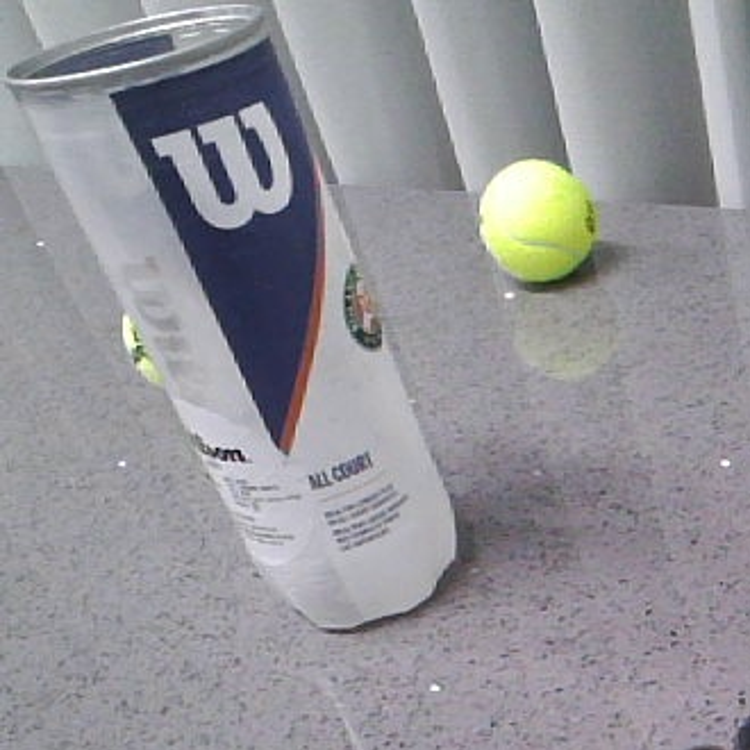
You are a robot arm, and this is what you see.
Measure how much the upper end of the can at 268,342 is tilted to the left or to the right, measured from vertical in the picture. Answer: left by 25 degrees
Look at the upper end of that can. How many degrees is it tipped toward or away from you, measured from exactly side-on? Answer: toward by 27 degrees
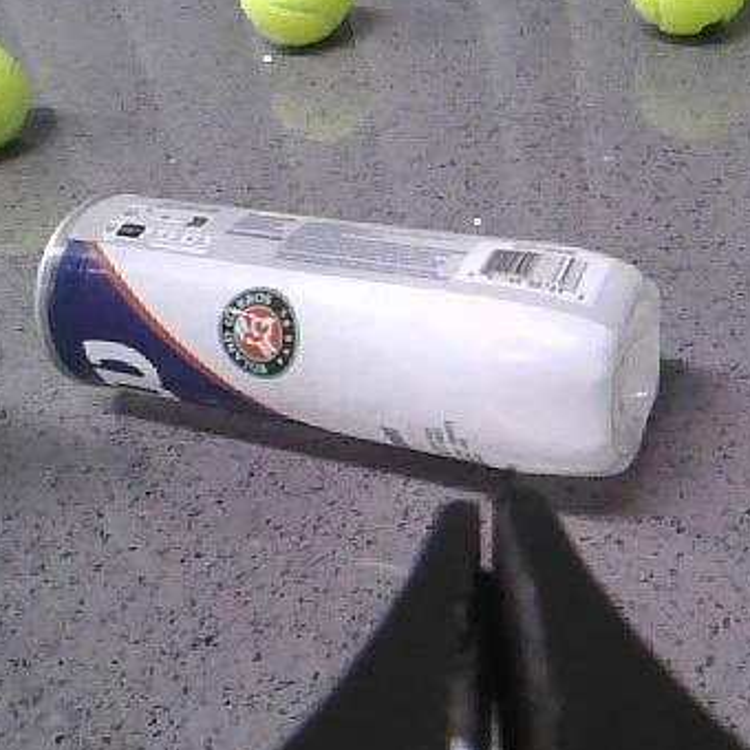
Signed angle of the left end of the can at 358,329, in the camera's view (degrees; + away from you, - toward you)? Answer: 29
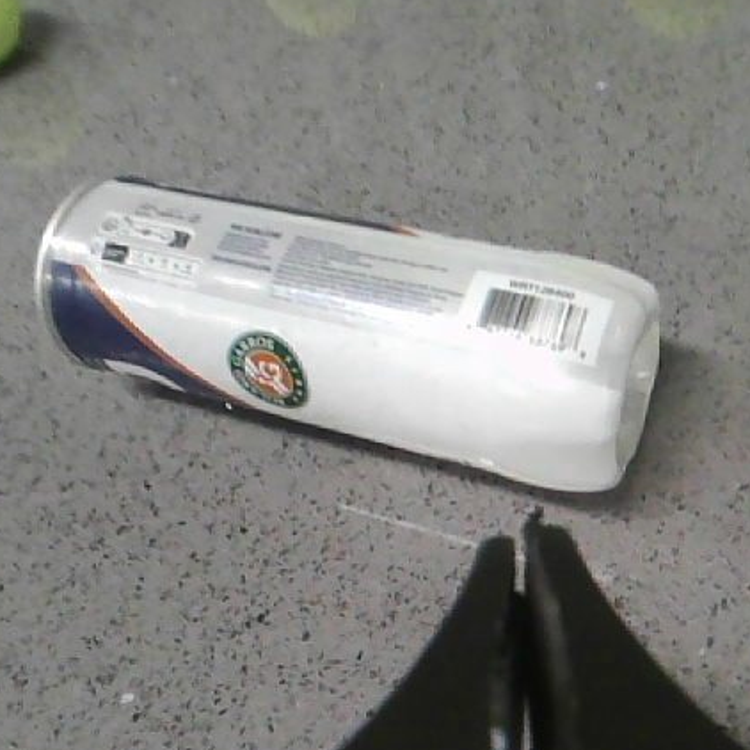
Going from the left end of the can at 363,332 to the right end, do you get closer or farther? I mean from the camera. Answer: closer
